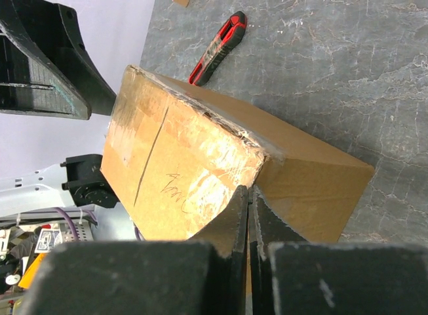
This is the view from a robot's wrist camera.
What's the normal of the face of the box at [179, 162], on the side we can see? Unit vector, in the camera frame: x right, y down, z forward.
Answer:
(-0.75, -0.08, -0.66)
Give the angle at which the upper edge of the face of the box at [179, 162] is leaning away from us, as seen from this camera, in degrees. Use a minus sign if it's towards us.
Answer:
7
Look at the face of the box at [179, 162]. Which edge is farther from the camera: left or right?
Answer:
The left edge
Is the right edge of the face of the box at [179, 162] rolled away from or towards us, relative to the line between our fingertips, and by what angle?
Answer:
41 degrees towards us
